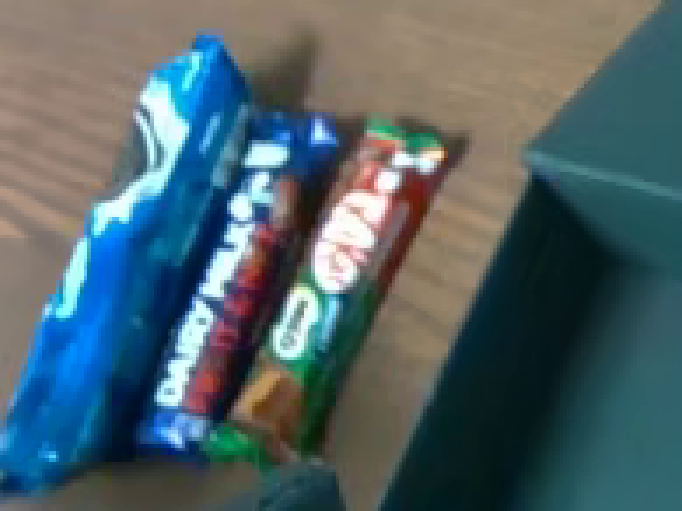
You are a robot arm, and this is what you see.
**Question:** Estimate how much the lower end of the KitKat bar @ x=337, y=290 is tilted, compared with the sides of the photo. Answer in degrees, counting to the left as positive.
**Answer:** 25

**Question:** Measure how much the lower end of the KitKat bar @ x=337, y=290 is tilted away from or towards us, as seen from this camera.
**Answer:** Towards us by 10 degrees.

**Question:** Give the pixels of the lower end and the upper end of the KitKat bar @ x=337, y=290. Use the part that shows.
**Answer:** x=253, y=469 and x=414, y=125

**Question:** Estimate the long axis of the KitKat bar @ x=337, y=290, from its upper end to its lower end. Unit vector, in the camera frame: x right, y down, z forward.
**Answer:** [-0.38, 0.90, -0.20]

